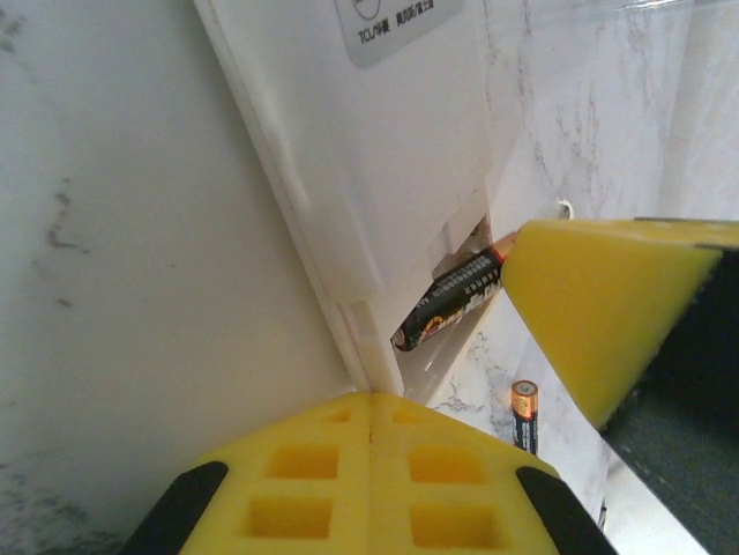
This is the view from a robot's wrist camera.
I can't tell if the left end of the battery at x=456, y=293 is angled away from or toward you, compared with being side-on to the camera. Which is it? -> Toward
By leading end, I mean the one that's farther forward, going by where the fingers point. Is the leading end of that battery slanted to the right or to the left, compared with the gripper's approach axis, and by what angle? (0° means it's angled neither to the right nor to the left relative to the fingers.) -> Right by 47°
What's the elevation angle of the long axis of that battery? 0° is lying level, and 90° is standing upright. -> 13°
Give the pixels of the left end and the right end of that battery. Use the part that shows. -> x=395, y=346 and x=520, y=238
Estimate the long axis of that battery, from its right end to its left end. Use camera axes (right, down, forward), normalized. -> [-0.72, 0.53, -0.46]
